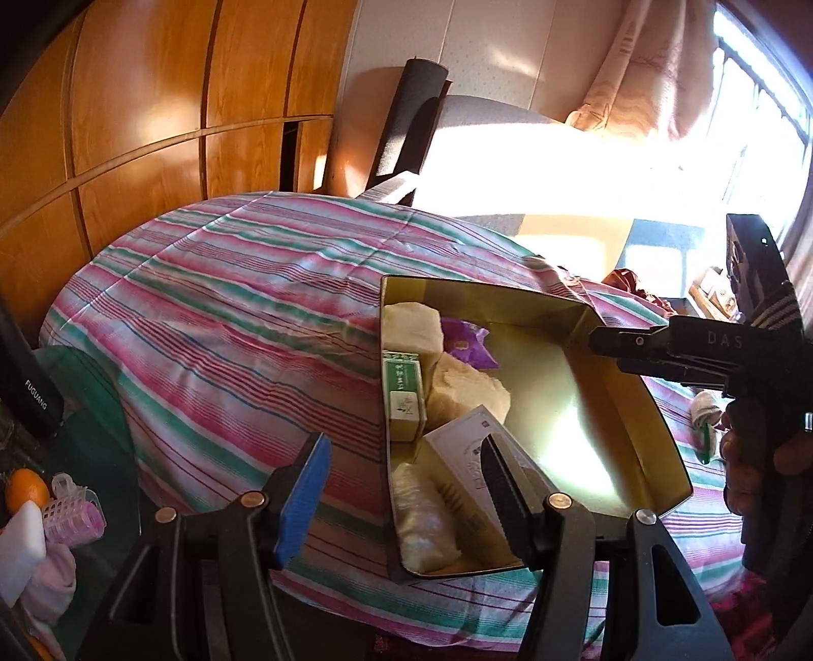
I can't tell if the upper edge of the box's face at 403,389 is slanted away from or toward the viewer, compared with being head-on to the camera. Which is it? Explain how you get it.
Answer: Normal (right, down, forward): [0.16, -0.77, -0.61]
Result: Away from the viewer
